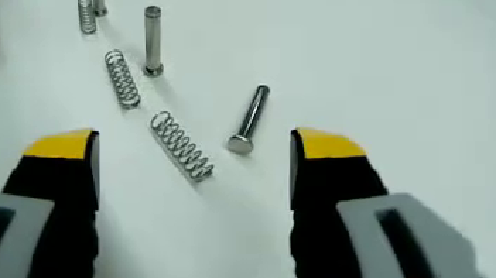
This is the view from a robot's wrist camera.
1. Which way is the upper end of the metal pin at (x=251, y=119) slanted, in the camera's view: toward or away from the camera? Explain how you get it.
Ends: upper (x=264, y=85); lower (x=236, y=153)
Axis, lower to upper (right, down, forward): [0.28, -0.75, 0.60]
Result: away
